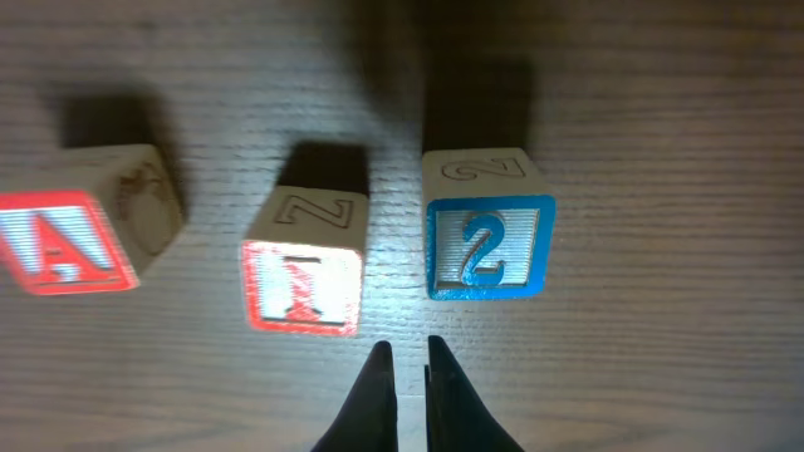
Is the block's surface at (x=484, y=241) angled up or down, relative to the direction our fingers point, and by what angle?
down by 6 degrees
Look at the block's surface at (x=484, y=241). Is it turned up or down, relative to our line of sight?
down
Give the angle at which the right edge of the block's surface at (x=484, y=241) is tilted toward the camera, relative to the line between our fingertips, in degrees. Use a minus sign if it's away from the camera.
-1
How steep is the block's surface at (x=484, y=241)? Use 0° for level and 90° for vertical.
0 degrees
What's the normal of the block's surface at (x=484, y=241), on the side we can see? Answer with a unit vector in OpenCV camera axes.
x=0.02, y=0.51, z=-0.86
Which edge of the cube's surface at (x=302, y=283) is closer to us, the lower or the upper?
upper
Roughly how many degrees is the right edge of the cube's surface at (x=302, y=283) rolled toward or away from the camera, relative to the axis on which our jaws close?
away by 1 degree
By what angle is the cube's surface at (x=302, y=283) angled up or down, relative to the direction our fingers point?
down by 5 degrees
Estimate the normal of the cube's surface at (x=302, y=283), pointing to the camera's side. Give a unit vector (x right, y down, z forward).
x=0.02, y=0.50, z=-0.87
